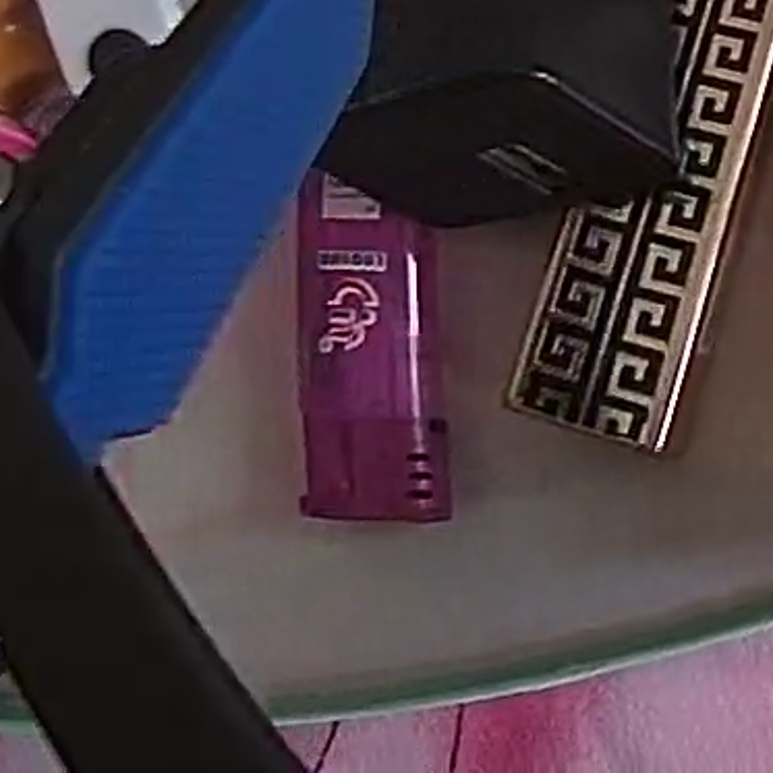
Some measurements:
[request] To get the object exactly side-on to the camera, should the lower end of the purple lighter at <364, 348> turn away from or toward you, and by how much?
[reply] Turn it 4° away from me.
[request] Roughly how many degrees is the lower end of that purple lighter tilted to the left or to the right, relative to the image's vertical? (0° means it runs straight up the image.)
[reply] 2° right.
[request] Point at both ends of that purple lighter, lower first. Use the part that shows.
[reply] <373, 521> and <361, 174>
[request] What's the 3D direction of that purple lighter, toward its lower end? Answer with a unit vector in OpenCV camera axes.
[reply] [-0.01, 1.00, -0.04]
